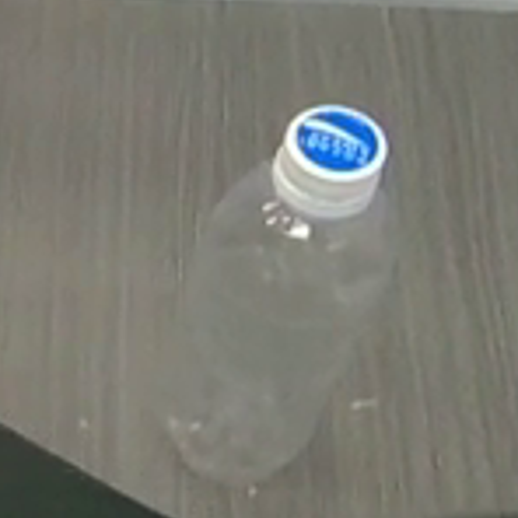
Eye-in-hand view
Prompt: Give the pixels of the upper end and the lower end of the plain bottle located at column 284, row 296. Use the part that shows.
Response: column 352, row 109 and column 217, row 481

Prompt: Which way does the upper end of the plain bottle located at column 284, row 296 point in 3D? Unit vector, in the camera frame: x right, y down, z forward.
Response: [0.19, -0.60, -0.78]

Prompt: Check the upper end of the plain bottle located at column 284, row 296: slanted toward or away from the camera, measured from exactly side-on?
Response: toward

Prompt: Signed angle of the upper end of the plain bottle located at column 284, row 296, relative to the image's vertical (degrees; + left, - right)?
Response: -20

